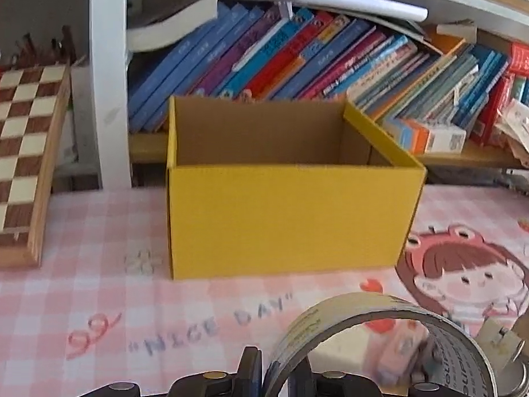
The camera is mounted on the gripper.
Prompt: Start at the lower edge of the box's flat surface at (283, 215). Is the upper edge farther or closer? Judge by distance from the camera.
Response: Closer.

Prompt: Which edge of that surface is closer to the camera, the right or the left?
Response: The left edge.

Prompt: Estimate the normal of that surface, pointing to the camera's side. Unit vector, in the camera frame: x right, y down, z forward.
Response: (0.18, 0.52, -0.84)

